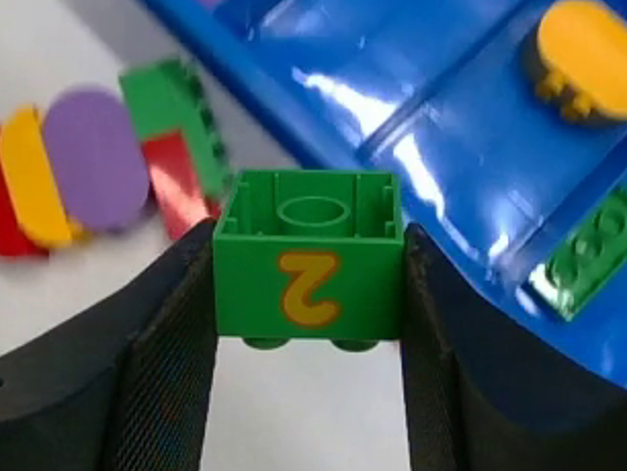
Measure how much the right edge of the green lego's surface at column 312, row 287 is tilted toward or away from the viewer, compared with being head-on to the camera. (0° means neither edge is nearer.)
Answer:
Toward by 3 degrees.
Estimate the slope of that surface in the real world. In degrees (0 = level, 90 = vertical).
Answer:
24 degrees.
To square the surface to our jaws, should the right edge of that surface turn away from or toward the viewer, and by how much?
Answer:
0 degrees.
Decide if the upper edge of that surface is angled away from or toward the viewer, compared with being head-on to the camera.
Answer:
Toward.
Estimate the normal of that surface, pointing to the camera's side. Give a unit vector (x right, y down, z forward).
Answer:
[-0.04, 0.33, -0.94]
